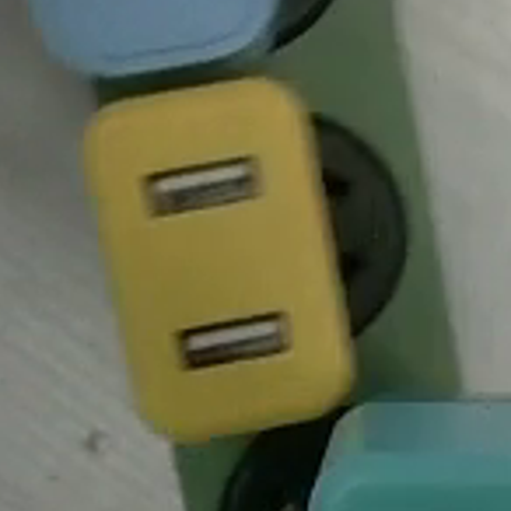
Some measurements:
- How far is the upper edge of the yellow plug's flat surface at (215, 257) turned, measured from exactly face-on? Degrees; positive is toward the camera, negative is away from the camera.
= 4
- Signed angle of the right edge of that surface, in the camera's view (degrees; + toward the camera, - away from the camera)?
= 3
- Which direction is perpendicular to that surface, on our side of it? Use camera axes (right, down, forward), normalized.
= x=-0.02, y=0.07, z=-1.00
